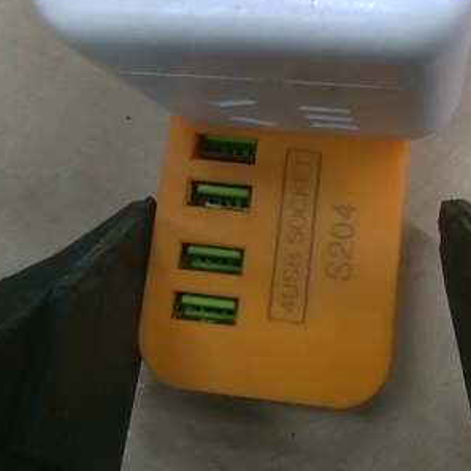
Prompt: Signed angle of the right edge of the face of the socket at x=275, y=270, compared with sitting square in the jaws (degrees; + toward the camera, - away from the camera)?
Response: 4

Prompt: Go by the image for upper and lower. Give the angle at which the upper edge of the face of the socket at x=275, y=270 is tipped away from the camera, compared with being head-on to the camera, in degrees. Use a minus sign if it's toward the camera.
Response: -3

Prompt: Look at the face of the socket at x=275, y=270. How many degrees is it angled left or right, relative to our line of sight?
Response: 7° left

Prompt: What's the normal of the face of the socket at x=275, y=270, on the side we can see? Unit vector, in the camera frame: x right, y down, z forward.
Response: x=-0.18, y=0.01, z=-0.98

